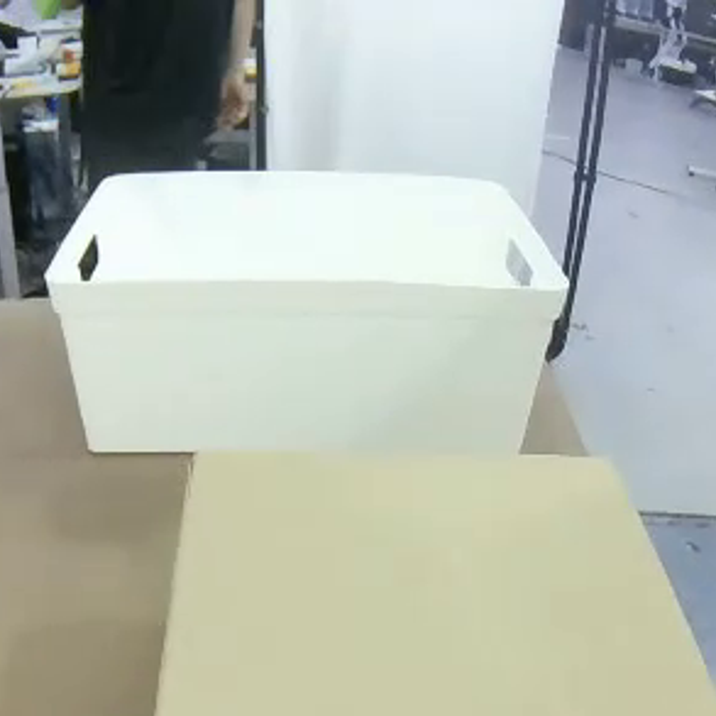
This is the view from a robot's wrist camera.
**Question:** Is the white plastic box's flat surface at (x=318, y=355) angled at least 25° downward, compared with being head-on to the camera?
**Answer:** yes

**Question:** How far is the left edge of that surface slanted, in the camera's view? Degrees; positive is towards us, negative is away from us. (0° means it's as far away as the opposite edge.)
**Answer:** 2

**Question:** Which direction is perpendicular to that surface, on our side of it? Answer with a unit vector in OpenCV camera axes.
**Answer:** x=0.06, y=0.55, z=-0.83

